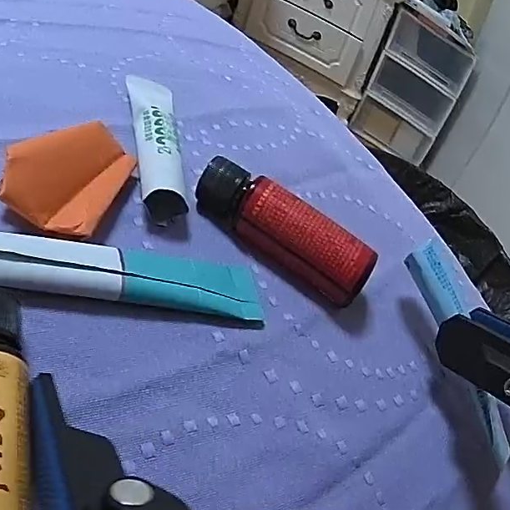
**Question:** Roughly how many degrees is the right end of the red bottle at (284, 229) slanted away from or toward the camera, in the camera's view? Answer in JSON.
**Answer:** {"direction": "toward", "degrees": 7}

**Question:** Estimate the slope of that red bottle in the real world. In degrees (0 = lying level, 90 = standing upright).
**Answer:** 5°.

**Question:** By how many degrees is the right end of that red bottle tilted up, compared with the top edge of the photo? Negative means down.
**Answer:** -34

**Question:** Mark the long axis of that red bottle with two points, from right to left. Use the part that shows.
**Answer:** (363, 287) and (201, 176)

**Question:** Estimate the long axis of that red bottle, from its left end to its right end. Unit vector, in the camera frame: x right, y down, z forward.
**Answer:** [0.83, 0.54, -0.14]

